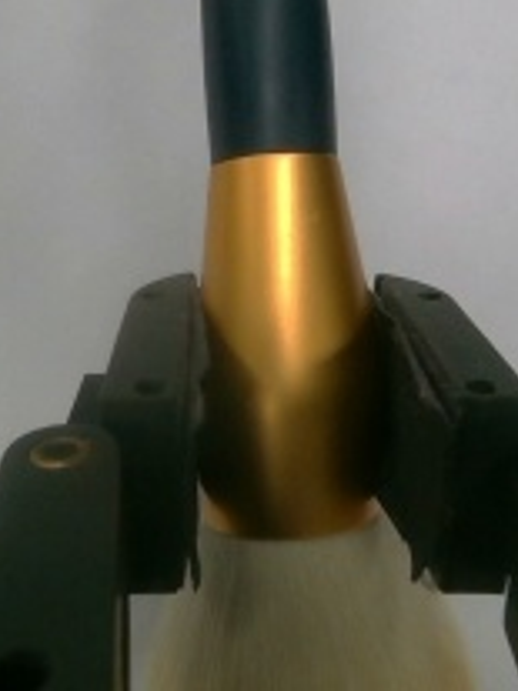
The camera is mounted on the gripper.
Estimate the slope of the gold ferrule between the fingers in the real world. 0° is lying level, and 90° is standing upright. 8°
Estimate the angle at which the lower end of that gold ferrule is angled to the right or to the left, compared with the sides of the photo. 0°
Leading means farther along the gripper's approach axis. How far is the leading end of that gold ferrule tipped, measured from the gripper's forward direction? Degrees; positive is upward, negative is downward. 69
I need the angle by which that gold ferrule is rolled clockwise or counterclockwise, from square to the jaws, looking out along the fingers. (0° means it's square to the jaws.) 0°
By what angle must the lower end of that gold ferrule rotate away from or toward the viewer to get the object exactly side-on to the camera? turn it toward the viewer by 1°
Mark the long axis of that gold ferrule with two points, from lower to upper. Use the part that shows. 285,535 and 285,153
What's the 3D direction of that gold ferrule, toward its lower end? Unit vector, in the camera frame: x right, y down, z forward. x=0.00, y=1.00, z=0.02
